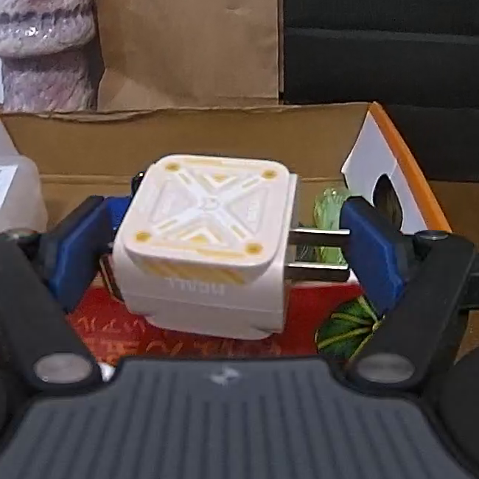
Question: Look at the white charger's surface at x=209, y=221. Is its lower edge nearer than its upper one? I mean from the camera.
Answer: yes

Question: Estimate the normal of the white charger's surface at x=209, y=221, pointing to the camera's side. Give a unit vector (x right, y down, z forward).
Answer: (-0.02, -0.65, -0.76)

